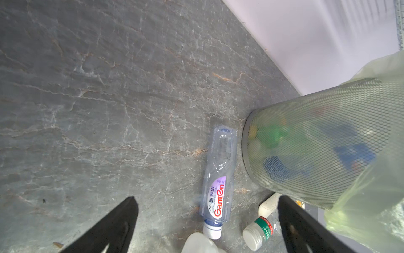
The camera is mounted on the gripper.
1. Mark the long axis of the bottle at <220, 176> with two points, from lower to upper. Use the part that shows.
<212, 239> and <225, 126>
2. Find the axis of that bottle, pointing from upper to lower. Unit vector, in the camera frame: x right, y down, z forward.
[-0.17, 0.93, -0.32]
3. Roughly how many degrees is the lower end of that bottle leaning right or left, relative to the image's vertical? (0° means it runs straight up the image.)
7 degrees left
